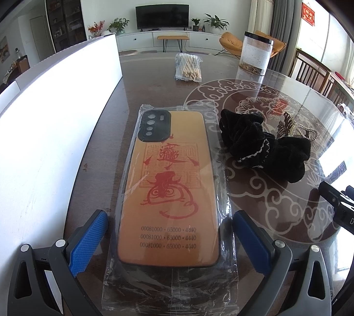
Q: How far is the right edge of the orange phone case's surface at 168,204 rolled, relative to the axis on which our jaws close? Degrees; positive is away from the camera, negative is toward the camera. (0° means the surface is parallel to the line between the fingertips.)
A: -2
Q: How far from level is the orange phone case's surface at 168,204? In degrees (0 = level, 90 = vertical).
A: 1 deg.
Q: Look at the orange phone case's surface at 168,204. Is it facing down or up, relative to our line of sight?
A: Up.
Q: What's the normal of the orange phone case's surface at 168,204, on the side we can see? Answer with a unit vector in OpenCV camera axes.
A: [0.02, -0.61, -0.80]
